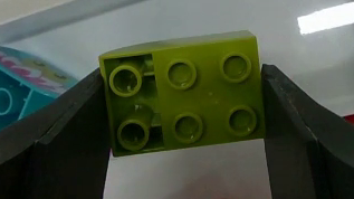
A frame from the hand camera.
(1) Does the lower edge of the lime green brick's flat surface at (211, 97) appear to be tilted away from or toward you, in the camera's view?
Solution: Away.
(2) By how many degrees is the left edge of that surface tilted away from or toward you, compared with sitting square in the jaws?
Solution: Toward by 4°.
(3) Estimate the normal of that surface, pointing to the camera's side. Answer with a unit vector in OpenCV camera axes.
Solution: [0.00, 0.18, -0.98]
